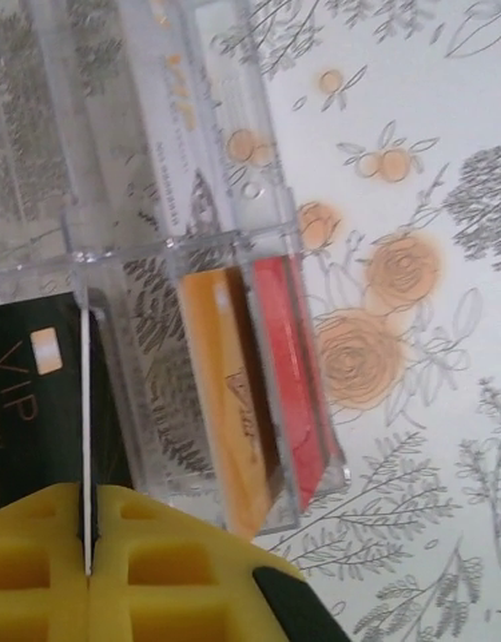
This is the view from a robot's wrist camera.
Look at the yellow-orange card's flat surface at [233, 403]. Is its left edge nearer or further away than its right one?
Nearer.

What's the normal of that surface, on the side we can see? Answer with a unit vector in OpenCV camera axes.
[0.90, -0.18, -0.40]

